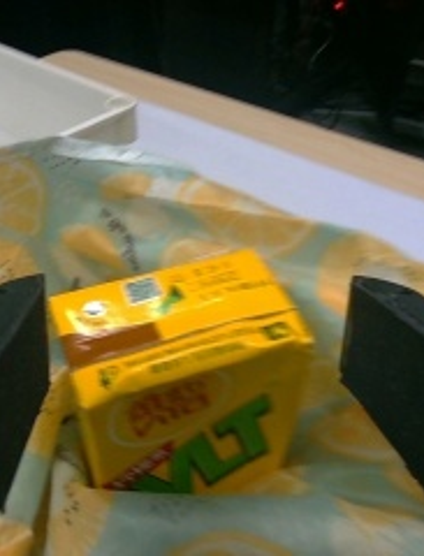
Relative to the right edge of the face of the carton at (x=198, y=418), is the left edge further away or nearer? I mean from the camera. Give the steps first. Normal (right, down, forward): [0.35, 0.56, -0.75]
Result: Nearer
